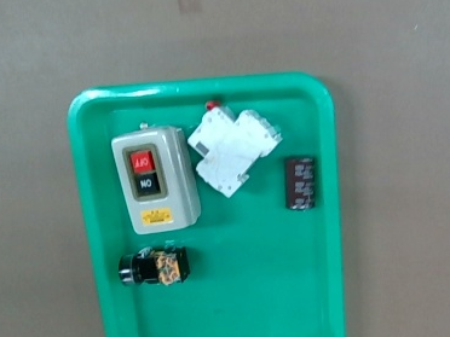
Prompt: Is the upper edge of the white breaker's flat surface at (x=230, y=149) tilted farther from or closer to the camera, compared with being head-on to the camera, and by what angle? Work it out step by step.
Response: Normal (right, down, forward): x=-0.25, y=0.16, z=-0.96
Result: Closer to the camera by 7 deg.

